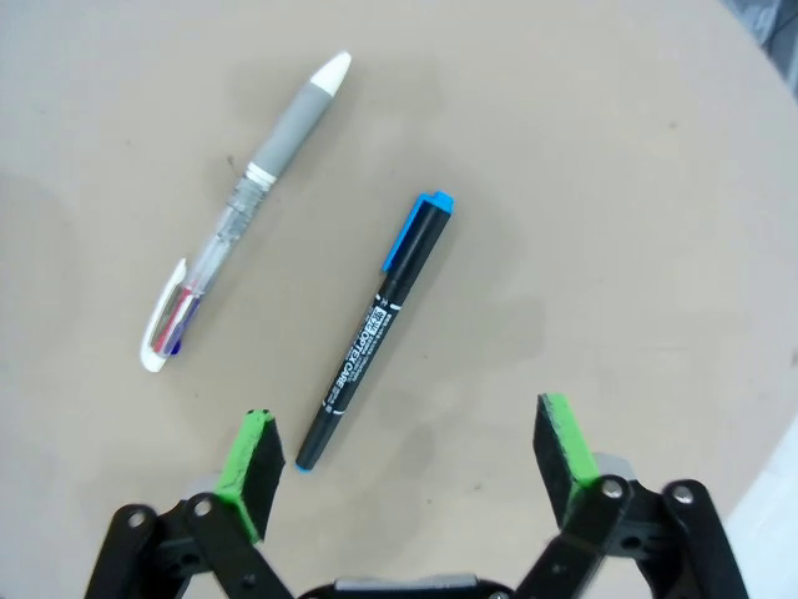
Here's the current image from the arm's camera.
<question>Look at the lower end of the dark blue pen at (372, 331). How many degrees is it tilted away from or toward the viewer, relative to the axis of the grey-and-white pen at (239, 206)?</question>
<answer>away from the viewer by 3 deg</answer>
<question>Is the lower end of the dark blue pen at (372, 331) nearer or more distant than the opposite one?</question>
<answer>more distant</answer>
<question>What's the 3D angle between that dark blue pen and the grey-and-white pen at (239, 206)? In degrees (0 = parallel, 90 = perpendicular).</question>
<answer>11 deg</answer>
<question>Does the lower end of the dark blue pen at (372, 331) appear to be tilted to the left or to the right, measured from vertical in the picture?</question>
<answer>to the left</answer>
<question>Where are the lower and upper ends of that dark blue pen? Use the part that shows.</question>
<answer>(304, 471) and (441, 192)</answer>
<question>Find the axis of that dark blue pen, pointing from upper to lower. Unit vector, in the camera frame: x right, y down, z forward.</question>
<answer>x=-0.44, y=0.88, z=0.21</answer>
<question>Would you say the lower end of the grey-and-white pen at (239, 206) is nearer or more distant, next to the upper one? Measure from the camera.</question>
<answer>more distant</answer>
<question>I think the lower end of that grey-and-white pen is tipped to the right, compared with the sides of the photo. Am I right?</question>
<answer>no</answer>
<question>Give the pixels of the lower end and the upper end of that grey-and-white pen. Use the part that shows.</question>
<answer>(146, 368) and (351, 56)</answer>
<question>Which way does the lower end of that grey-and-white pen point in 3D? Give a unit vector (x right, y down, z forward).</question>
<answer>x=-0.60, y=0.78, z=0.15</answer>
